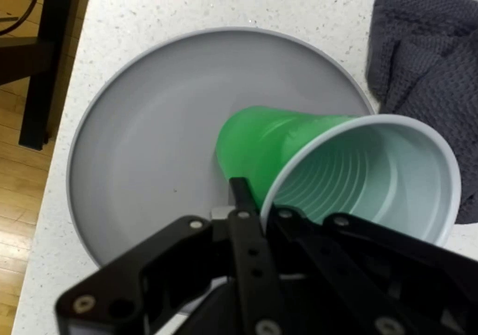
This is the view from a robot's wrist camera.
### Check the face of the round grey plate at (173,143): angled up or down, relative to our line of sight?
down

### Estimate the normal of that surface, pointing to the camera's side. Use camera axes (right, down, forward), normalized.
x=0.20, y=0.38, z=-0.90

